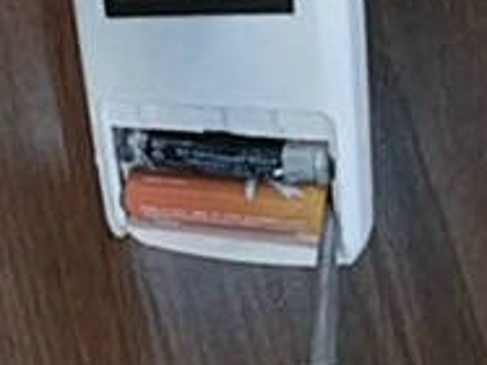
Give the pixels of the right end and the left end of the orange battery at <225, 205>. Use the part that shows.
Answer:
<326, 214> and <125, 195>
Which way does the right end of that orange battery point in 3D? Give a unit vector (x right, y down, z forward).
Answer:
(0.93, 0.08, -0.36)
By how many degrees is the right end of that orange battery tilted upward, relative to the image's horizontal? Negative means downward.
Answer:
-5
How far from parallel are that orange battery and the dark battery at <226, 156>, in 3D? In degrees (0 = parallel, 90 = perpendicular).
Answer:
1°
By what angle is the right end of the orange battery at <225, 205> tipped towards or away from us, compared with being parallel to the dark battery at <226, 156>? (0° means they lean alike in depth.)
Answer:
1° away
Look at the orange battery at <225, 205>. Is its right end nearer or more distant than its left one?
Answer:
nearer
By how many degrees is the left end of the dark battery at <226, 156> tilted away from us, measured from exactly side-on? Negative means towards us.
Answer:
23
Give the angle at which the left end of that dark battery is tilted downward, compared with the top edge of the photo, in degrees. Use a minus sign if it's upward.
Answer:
-6
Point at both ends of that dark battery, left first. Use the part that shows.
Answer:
<120, 145> and <333, 166>
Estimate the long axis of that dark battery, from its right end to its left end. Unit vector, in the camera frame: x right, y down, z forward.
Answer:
(-0.92, -0.10, 0.37)
